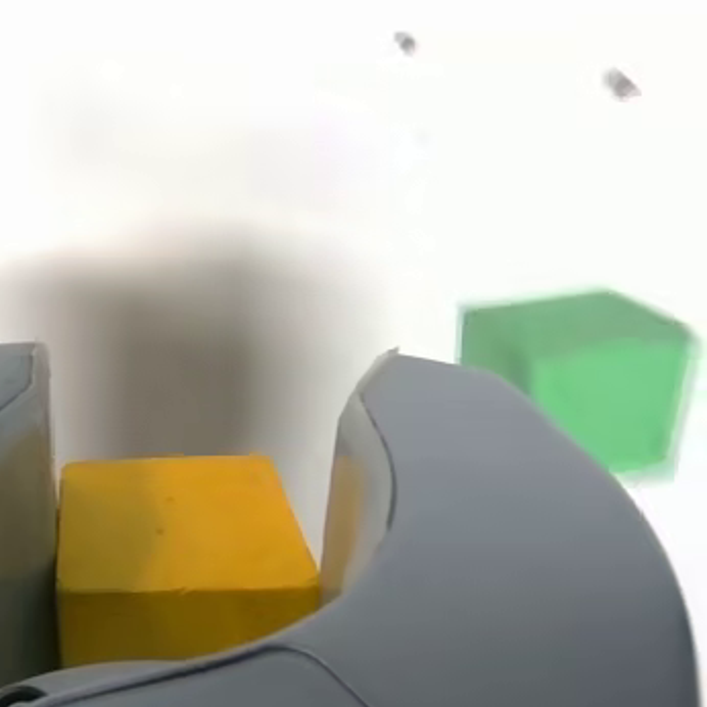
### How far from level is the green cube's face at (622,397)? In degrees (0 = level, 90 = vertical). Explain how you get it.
Normal (right, down, forward): [0.34, 0.27, -0.90]
Up: [0.31, 0.36, -0.88]
Result: 6 deg.

